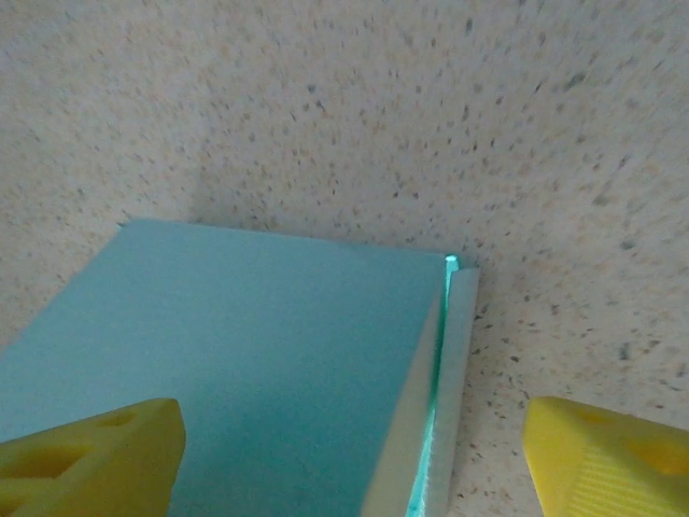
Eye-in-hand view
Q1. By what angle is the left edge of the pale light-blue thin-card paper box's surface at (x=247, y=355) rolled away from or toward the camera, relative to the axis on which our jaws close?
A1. 8 degrees away from the camera

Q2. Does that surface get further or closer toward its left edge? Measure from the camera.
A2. further

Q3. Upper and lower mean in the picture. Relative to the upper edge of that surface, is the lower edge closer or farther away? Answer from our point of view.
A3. closer

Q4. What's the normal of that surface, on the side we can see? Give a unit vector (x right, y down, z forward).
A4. (-0.15, -0.69, -0.71)

